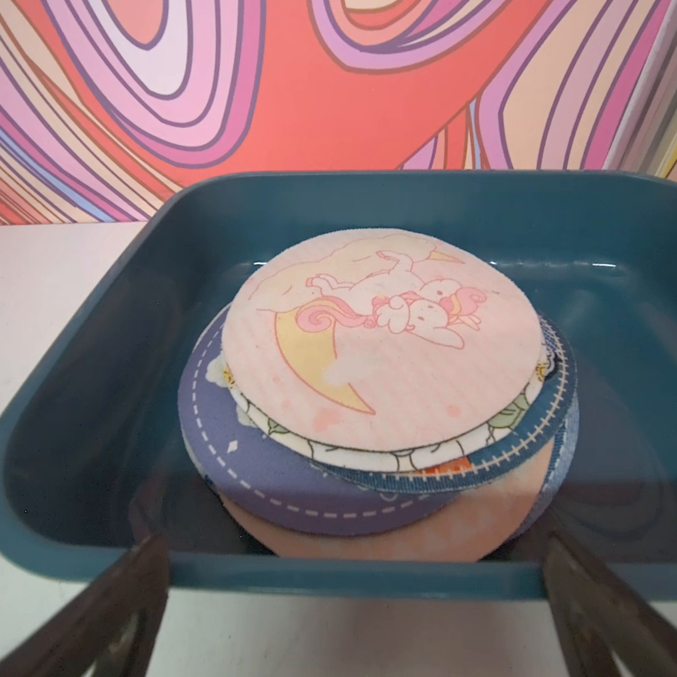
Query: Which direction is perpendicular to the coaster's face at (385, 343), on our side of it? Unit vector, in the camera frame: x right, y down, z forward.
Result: (-0.07, -0.72, -0.69)
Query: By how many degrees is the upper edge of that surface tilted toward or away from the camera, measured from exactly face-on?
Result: Away by 45°
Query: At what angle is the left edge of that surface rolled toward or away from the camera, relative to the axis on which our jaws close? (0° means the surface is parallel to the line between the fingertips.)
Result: Away by 2°
